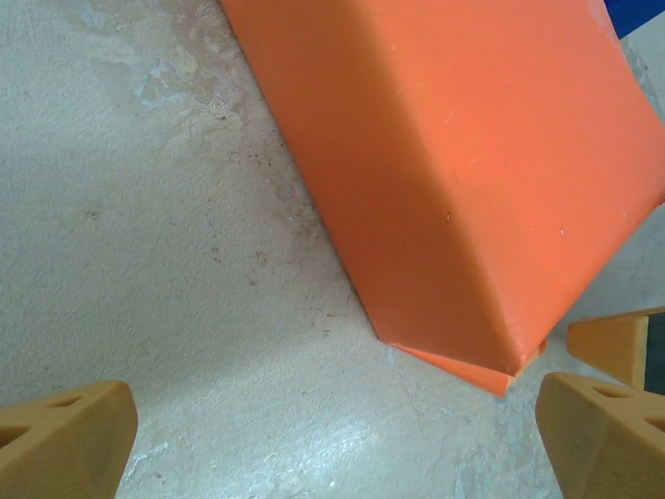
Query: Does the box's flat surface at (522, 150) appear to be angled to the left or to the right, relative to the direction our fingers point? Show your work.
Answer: Normal (right, down, forward): [0.49, -0.14, -0.86]
Fingers: [0.00, -0.44, 0.90]
Result: to the right
